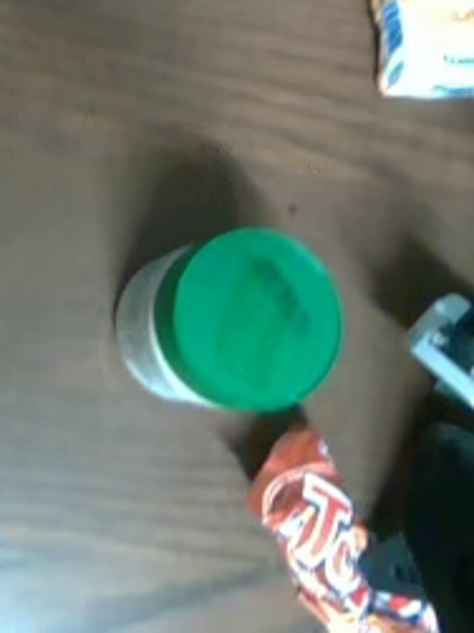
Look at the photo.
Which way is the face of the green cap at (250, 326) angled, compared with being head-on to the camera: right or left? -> right
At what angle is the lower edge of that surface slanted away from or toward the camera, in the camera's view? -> toward the camera by 1°
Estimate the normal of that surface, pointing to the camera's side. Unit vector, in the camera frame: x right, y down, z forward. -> x=0.38, y=-0.02, z=-0.92
